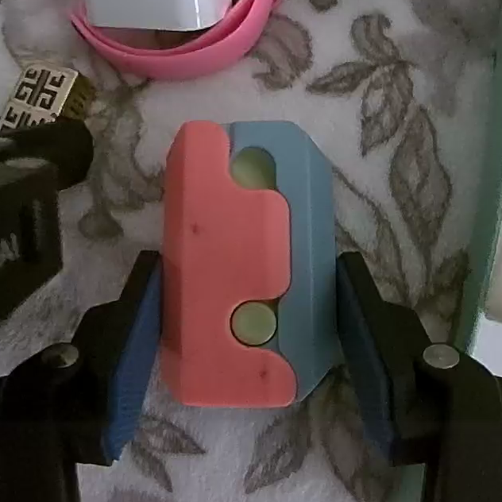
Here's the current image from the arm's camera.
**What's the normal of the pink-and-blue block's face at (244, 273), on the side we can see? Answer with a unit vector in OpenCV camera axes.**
[0.02, -0.08, -1.00]

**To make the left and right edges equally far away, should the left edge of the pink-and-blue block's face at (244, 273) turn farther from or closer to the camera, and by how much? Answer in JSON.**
{"turn": "farther", "degrees": 1}

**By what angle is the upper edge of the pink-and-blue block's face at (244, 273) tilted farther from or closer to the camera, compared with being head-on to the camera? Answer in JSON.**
{"direction": "farther", "degrees": 2}

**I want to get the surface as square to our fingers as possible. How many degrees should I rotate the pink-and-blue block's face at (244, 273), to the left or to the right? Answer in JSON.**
{"turn": "none", "degrees": 0}

